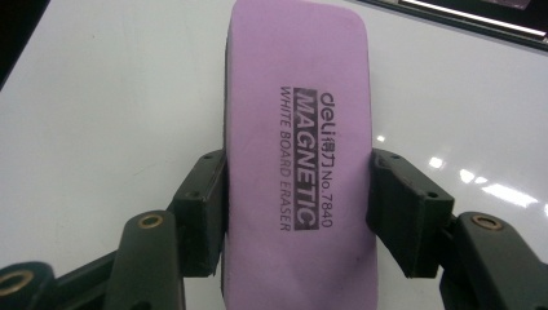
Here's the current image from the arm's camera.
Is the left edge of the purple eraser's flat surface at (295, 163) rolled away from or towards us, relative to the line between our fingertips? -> Towards us
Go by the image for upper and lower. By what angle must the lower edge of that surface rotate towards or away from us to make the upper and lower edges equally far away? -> Turn it away from us by 2 degrees
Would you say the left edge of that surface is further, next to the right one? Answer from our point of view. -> No
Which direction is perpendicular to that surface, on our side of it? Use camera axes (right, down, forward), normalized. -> x=0.15, y=-0.06, z=-0.99
